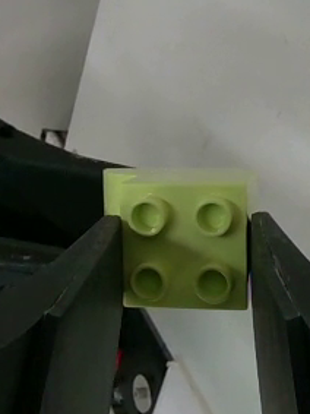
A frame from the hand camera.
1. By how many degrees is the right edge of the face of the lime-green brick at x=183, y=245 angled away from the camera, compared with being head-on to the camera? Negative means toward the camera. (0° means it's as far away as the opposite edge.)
-7
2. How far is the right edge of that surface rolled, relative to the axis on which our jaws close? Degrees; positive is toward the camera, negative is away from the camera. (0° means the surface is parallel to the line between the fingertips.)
4
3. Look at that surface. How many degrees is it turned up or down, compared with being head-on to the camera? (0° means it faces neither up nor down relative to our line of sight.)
12° down
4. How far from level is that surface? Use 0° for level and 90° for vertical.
54°
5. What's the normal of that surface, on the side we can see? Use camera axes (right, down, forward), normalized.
x=-0.17, y=0.15, z=-0.97
